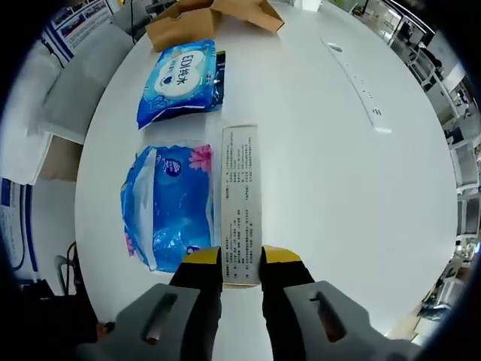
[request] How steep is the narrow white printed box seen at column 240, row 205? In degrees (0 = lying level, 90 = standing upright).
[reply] 0 deg
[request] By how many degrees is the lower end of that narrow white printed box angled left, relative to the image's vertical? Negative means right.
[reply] -1
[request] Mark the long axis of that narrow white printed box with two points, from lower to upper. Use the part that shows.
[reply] column 241, row 284 and column 239, row 125
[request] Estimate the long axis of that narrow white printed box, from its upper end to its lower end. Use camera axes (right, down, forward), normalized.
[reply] x=0.01, y=0.97, z=-0.23
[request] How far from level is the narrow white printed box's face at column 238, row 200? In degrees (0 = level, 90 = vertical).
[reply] 1 deg
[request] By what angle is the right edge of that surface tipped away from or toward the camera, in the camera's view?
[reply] toward the camera by 3 deg
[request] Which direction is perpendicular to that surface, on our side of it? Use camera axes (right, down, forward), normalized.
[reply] x=-0.05, y=-0.23, z=-0.97
